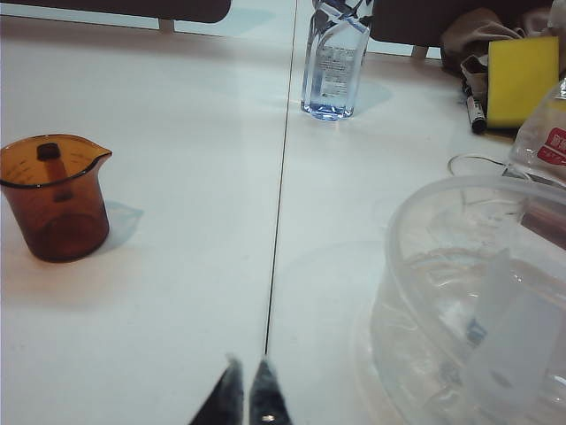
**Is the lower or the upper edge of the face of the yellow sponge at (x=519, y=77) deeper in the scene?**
Upper.

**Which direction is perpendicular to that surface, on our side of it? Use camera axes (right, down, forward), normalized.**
[-0.42, -0.22, -0.88]

